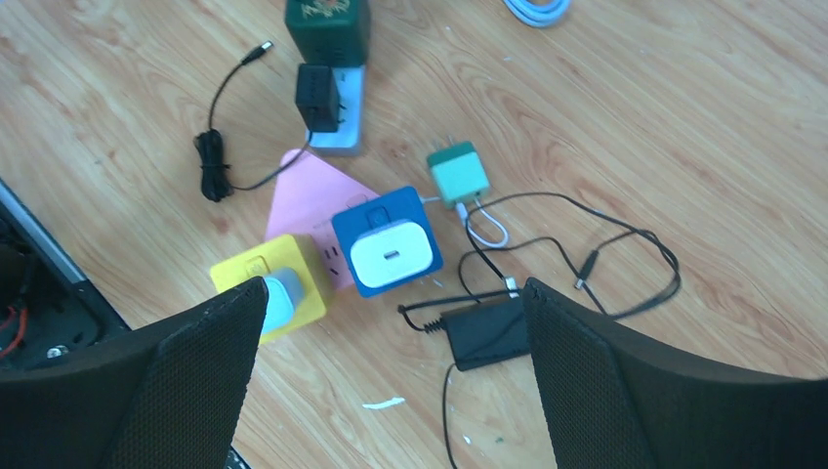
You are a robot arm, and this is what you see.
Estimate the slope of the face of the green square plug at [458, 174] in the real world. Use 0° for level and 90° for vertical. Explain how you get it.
Normal (right, down, forward): (-0.03, -0.20, -0.98)
Up: (-0.03, -0.18, -0.98)
Result: 1 deg.
